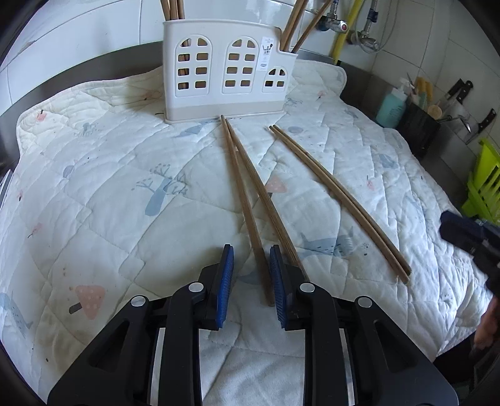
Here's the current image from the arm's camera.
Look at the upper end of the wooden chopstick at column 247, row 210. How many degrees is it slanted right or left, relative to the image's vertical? left by 15 degrees
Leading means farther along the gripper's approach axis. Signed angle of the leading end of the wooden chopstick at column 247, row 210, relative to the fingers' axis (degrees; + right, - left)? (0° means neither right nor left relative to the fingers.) -16
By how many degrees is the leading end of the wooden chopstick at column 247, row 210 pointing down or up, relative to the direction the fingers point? up by 37 degrees
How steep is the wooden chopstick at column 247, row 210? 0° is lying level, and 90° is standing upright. 1 degree
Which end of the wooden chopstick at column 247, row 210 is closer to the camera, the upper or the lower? lower
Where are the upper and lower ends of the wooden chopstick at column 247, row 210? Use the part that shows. column 222, row 115 and column 272, row 305
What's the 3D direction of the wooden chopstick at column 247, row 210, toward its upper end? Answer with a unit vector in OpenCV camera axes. x=-0.22, y=-0.78, z=0.59
